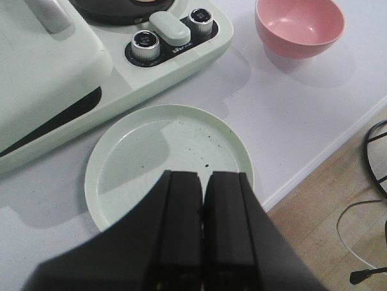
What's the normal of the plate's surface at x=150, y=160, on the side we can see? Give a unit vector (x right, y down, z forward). x=0.09, y=-0.46, z=-0.88
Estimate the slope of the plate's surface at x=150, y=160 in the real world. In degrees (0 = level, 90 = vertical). 1°
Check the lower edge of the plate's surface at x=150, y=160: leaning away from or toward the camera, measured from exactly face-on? toward
